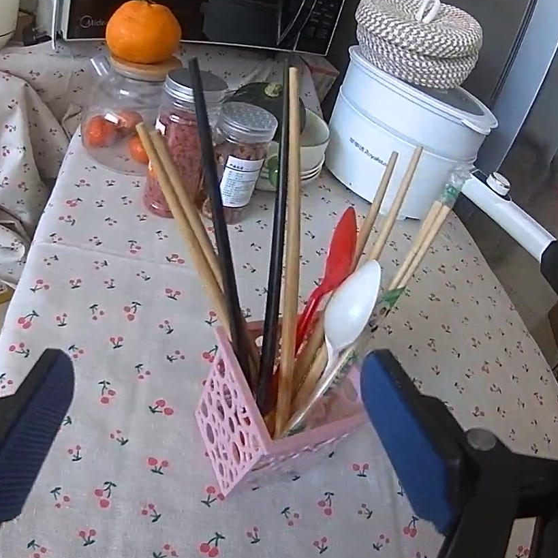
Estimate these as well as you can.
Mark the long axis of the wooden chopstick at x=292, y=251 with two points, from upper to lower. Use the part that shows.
x=293, y=67 and x=281, y=434
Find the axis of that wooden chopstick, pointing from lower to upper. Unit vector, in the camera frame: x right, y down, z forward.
x=0.03, y=-0.97, z=-0.23
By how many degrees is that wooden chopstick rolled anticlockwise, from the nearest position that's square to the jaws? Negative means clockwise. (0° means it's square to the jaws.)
0
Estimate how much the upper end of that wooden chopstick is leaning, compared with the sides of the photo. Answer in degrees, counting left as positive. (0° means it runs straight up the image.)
-2
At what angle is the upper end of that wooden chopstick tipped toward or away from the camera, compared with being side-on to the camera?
11° toward the camera
